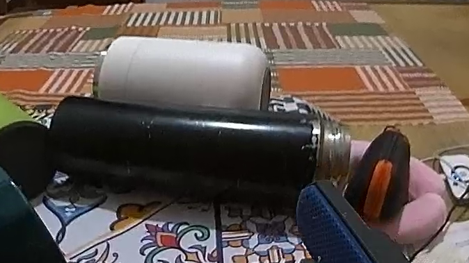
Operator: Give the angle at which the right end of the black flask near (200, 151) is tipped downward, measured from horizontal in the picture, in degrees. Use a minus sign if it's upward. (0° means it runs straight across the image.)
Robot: 5
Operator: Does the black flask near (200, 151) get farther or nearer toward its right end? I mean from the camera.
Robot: Nearer
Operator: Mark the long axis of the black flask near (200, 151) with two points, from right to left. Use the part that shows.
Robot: (351, 161) and (48, 135)
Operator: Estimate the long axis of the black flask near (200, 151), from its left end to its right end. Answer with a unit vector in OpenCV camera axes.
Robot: [0.99, 0.07, -0.13]
